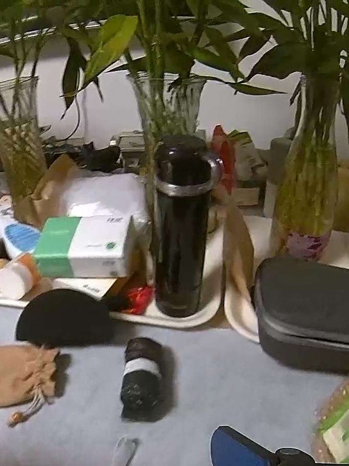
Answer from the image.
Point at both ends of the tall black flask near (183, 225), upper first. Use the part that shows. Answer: (189, 135) and (174, 316)
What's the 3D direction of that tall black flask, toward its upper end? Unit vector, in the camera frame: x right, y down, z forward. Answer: (0.06, -0.82, -0.57)
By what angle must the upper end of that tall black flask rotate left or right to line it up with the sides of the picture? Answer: Turn it 5 degrees left.
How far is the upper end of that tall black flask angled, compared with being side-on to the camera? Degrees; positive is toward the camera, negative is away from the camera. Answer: 36
